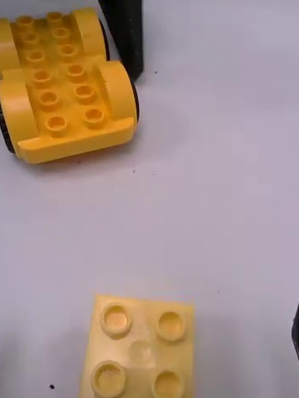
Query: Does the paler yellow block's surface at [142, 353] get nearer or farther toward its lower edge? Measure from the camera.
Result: nearer
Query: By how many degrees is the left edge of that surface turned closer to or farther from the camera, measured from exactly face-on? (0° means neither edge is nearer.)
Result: 4° closer
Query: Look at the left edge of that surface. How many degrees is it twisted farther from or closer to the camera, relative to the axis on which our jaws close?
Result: 4° closer
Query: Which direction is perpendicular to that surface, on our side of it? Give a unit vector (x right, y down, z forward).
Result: (0.08, -0.59, -0.81)
